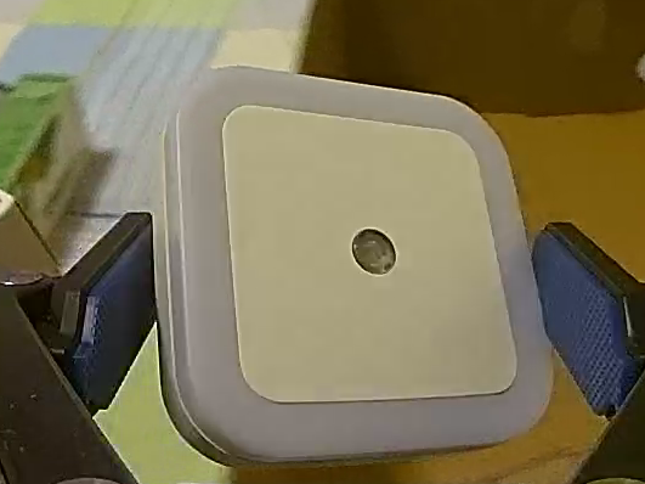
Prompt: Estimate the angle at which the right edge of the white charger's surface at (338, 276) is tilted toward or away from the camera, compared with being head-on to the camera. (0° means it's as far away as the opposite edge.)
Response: away by 25 degrees

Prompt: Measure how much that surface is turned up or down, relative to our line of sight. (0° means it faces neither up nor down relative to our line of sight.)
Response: up by 27 degrees

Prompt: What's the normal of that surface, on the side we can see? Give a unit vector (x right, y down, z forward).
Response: (0.37, -0.46, -0.81)

